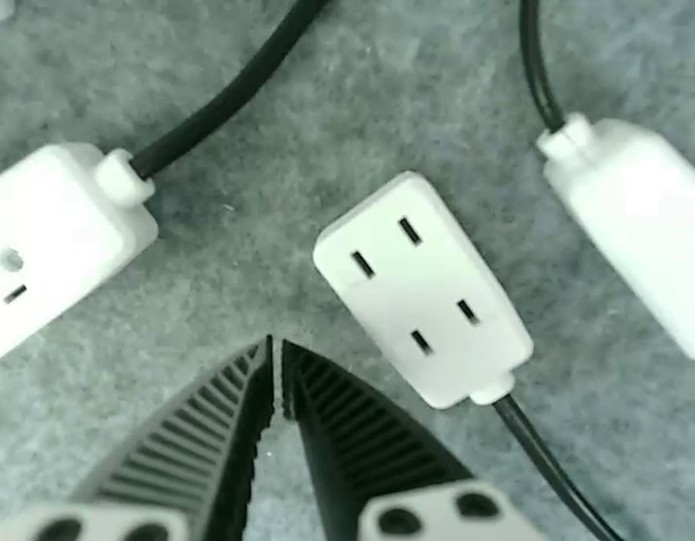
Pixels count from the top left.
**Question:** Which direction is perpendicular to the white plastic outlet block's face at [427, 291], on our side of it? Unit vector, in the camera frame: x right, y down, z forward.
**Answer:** [-0.05, 0.27, -0.96]

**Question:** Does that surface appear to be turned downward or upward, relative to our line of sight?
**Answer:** Down.

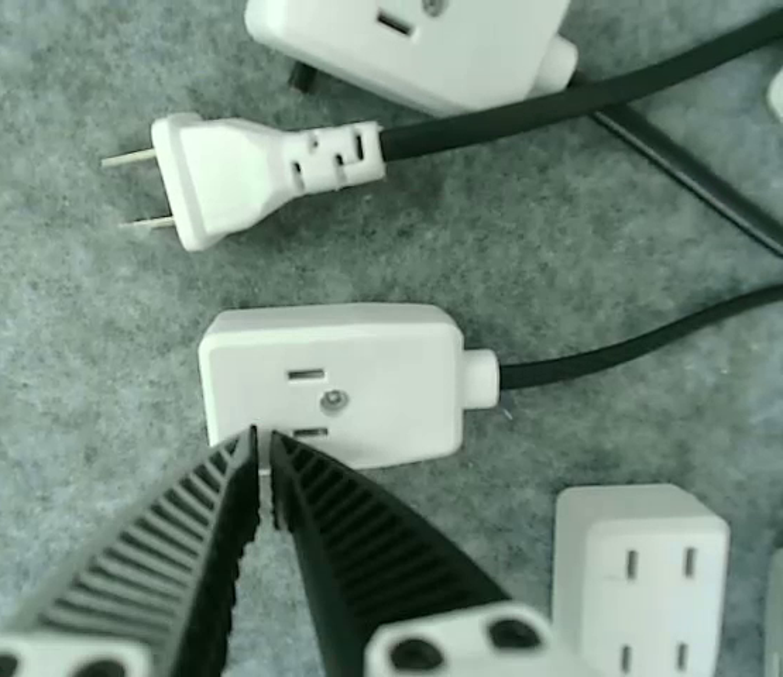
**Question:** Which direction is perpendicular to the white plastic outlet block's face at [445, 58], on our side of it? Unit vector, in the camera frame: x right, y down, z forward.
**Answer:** [0.36, 0.35, -0.87]

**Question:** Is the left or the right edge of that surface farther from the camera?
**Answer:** Right.

